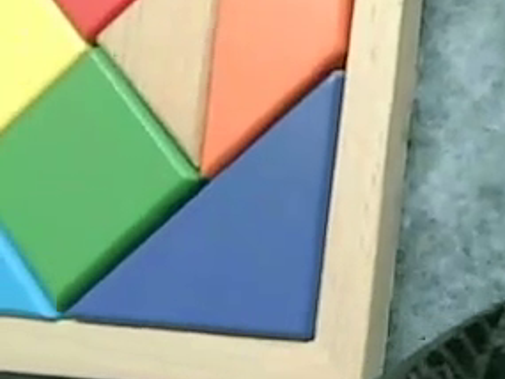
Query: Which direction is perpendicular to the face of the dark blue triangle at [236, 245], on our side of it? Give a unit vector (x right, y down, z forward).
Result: [-0.51, -0.14, -0.85]
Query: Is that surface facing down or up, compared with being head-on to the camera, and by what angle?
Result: up by 6 degrees
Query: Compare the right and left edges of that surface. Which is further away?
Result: left
